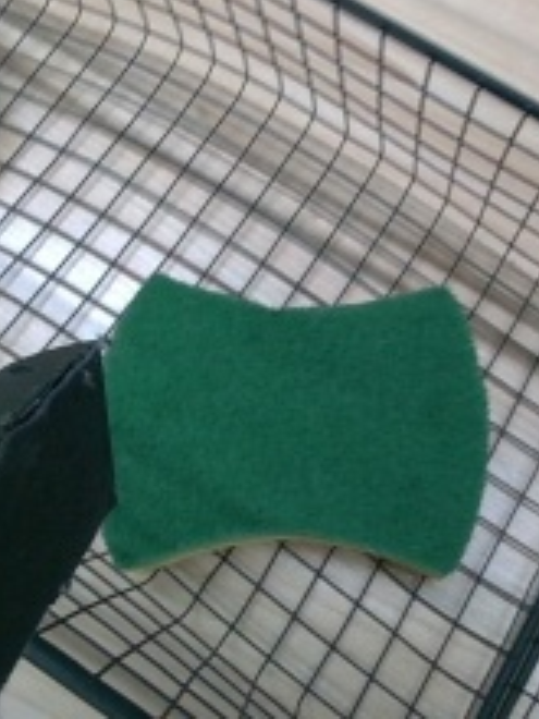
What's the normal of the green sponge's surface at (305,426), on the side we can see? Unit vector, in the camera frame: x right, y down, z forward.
[-0.05, -0.28, -0.96]
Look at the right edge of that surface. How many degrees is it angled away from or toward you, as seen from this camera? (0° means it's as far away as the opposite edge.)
0°
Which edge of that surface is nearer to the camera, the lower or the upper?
the lower edge
